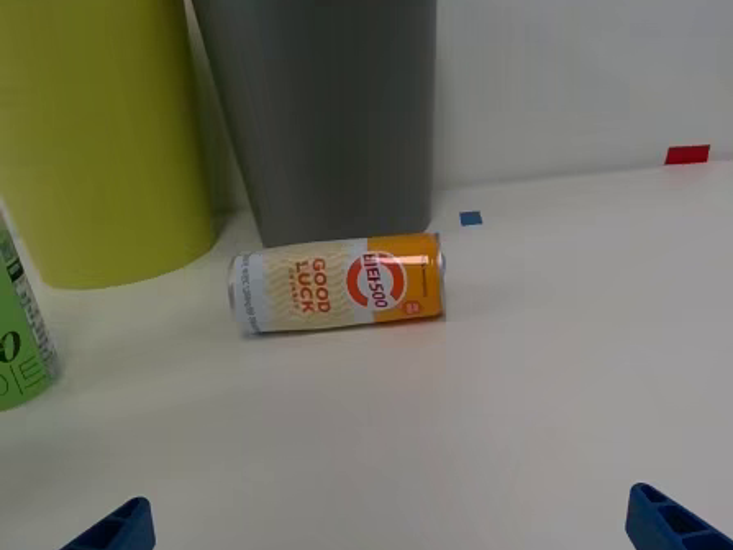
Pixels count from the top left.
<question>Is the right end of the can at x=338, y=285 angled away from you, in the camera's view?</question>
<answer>no</answer>
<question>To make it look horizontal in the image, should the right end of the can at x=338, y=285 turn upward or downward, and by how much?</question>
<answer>turn it downward by 8 deg</answer>
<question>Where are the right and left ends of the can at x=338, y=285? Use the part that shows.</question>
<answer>x=444, y=270 and x=229, y=300</answer>
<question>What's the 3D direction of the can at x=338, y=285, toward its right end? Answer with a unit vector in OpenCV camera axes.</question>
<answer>(0.99, -0.14, -0.10)</answer>
